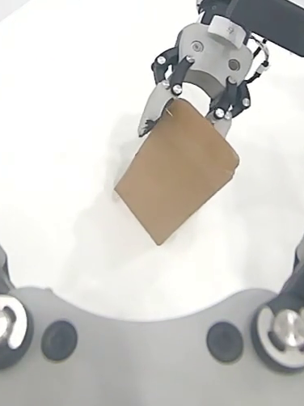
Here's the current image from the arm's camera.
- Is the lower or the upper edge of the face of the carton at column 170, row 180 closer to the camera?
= Upper.
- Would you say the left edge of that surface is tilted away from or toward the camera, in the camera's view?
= Away.
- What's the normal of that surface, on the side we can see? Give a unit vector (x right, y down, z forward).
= [-0.62, 0.52, -0.59]
